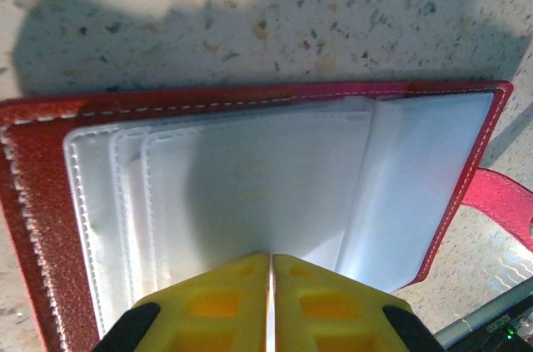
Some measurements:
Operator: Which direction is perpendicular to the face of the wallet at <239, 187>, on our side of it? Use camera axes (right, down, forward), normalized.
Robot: (0.46, 0.48, -0.75)
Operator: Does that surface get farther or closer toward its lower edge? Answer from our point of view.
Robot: farther
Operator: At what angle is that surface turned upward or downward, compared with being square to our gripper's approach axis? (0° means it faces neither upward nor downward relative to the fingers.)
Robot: 2 deg downward
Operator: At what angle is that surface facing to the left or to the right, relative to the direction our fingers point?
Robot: 28 deg to the right
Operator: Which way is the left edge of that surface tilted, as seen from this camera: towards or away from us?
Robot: towards us
